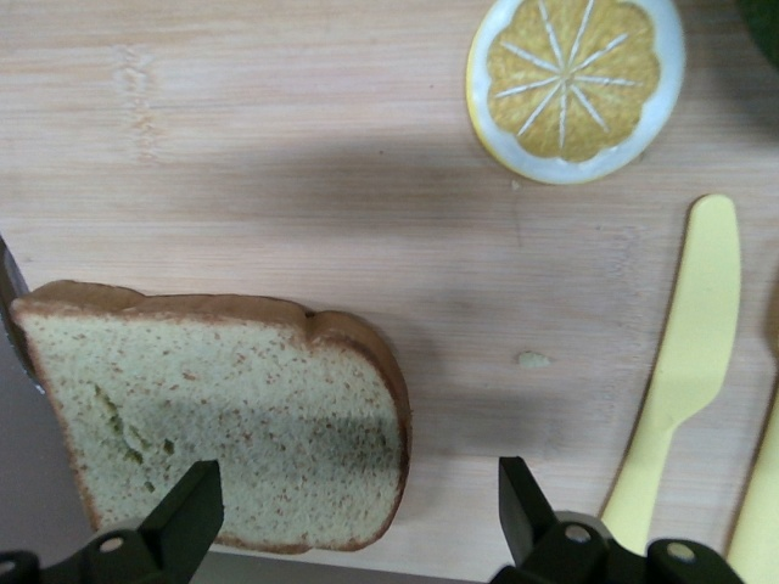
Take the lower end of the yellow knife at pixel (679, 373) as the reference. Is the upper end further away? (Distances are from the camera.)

No

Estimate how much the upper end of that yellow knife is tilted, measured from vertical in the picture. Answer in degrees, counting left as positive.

-19

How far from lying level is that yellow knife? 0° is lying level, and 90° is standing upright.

0°

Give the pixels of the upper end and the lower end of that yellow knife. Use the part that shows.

(739, 197) and (619, 544)

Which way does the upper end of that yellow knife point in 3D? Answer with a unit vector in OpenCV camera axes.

[0.05, -0.92, -0.38]

